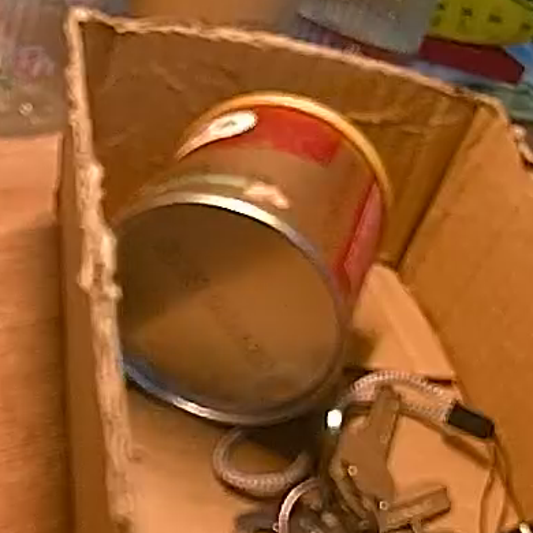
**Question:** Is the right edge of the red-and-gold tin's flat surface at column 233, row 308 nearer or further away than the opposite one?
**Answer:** nearer

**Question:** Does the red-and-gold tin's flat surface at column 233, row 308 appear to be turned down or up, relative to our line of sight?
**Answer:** down

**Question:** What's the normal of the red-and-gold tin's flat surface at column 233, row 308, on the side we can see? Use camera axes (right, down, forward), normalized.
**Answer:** (-0.14, 0.50, -0.86)

